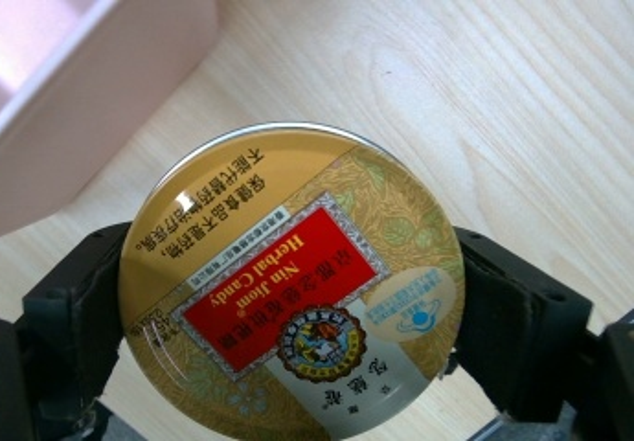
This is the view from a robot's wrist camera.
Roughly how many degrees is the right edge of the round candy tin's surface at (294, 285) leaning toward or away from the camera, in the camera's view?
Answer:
Away by 5°.
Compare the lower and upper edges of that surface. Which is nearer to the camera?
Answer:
Upper.
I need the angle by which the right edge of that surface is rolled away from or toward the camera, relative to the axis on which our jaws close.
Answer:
Toward by 3°.
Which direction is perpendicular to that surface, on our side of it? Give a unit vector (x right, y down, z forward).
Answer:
(0.13, 0.23, -0.96)
